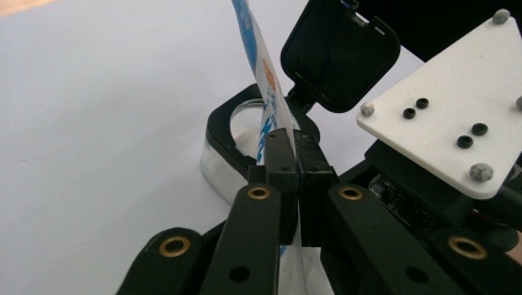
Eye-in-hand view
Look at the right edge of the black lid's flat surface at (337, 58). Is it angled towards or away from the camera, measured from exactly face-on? towards
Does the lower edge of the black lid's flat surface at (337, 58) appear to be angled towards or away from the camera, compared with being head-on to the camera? away
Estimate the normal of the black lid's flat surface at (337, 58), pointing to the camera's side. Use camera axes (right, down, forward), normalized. x=-0.56, y=0.48, z=-0.67
